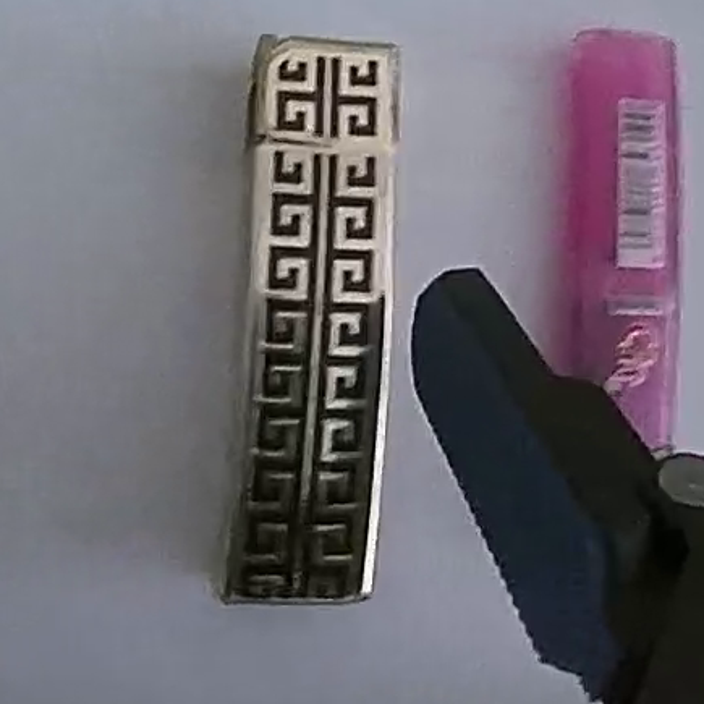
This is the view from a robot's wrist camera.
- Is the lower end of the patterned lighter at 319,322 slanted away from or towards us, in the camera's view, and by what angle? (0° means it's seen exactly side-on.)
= towards us by 4°
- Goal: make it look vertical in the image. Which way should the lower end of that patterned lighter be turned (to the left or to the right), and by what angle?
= turn it to the right by 4°
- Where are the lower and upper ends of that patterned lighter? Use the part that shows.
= 293,604 and 332,36
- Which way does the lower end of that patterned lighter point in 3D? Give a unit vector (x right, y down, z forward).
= [-0.05, 1.00, -0.04]
